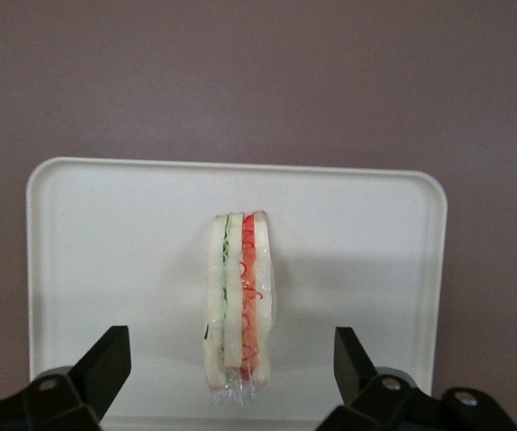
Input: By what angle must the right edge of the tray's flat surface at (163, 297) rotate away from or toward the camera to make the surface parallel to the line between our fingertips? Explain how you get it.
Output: Normal (right, down, forward): (0.02, 0.06, -1.00)
Line between the fingertips: (1.00, -0.01, 0.00)
Result: Turn it 1° toward the camera
